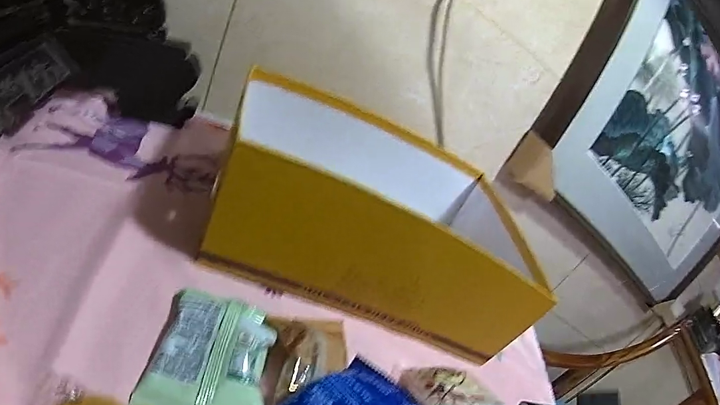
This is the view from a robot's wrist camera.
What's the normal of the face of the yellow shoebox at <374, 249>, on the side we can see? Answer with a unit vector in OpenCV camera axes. x=0.11, y=0.55, z=-0.83
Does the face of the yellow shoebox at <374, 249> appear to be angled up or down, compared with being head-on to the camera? down
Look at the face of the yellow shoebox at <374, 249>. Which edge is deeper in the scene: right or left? right
